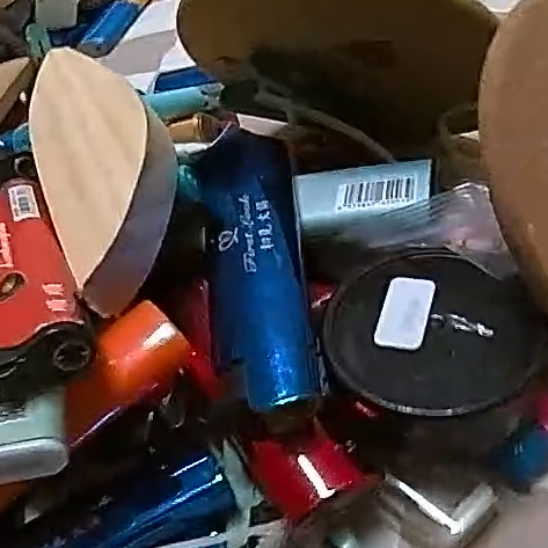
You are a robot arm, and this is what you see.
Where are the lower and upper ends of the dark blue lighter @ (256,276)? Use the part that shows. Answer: (275,429) and (236,125)
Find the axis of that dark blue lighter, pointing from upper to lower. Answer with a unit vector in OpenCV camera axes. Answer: x=0.11, y=0.73, z=-0.67
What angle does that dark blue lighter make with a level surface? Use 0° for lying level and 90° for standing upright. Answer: 4 degrees
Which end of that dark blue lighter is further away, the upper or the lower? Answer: upper
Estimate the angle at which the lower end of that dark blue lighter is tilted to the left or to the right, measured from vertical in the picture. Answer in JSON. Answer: {"direction": "right", "degrees": 7}
